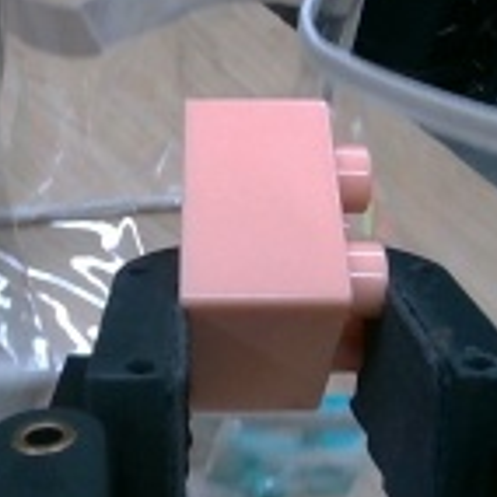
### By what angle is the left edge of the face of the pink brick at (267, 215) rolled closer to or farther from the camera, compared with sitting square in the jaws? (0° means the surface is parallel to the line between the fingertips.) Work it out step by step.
Normal (right, down, forward): [0.03, -0.52, -0.86]
Line between the fingertips: [1.00, 0.01, 0.05]
Result: farther by 1°

